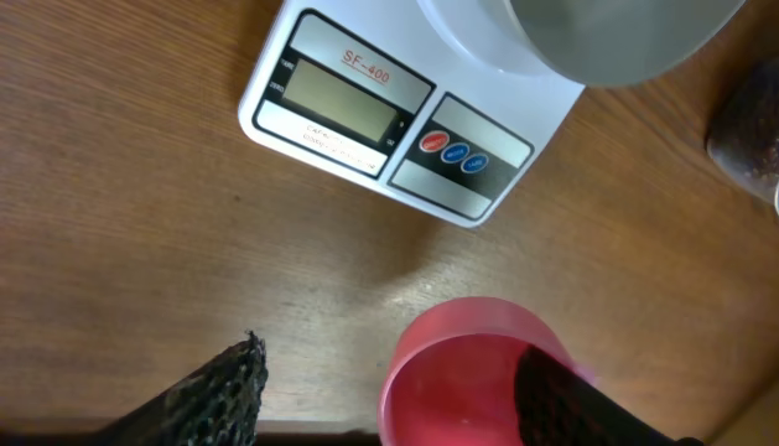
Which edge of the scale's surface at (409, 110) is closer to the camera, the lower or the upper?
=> The upper edge
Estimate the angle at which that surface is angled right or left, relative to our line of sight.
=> Right by 18 deg
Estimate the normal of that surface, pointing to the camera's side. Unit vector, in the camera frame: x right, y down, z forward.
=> x=0.25, y=0.57, z=-0.78
